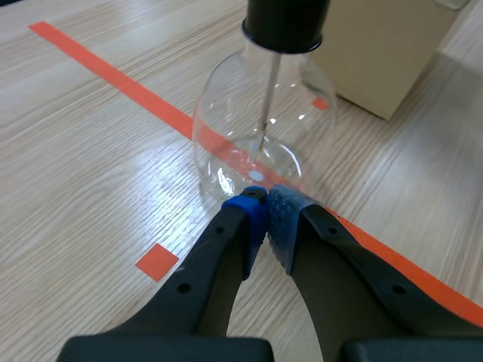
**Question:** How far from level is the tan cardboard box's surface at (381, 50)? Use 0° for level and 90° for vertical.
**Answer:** 89°

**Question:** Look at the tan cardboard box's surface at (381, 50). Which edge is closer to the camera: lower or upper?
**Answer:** the upper edge

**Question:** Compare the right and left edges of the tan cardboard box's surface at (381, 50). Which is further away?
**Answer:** the left edge

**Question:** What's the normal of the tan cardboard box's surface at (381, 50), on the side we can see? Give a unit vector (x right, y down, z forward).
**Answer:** (-0.62, 0.61, -0.49)

